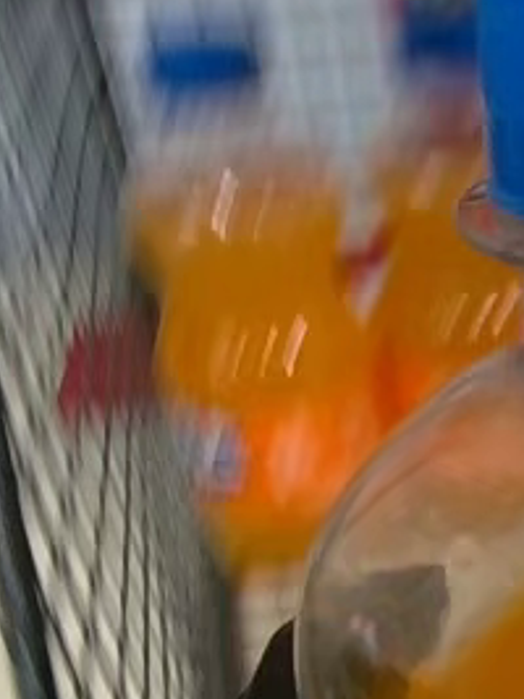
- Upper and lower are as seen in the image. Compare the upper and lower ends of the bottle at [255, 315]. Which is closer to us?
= the upper end
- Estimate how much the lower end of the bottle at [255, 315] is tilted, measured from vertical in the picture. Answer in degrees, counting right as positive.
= 6
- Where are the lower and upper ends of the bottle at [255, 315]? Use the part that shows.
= [282, 568] and [227, 40]
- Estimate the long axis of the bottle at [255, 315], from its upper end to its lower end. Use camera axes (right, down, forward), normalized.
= [0.08, 0.97, 0.23]
